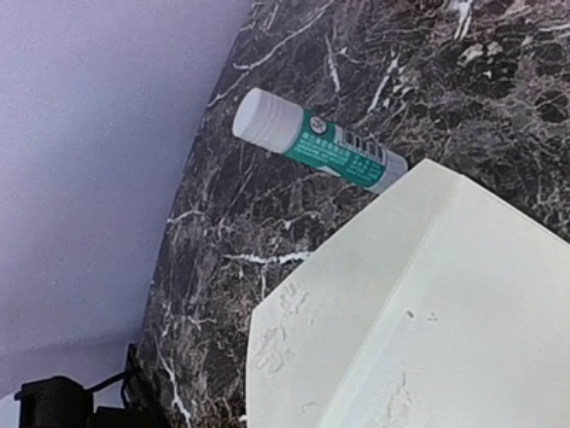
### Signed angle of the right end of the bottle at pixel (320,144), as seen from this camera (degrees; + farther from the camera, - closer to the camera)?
28

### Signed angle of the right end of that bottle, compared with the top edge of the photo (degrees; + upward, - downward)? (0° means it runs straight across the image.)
-24

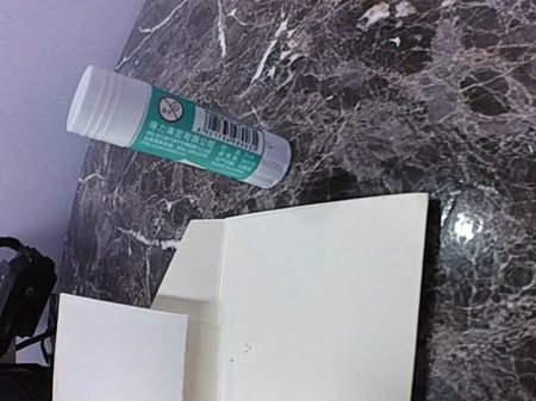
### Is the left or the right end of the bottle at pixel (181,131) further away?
right

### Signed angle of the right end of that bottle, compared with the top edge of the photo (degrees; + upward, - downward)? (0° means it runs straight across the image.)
-19

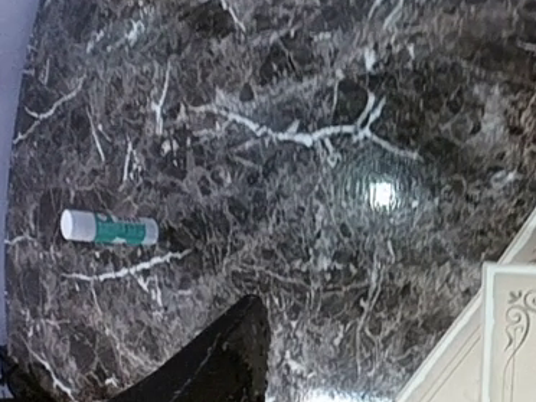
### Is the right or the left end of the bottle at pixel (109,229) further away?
right

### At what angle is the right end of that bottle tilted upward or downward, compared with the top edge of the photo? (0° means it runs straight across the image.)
7° down

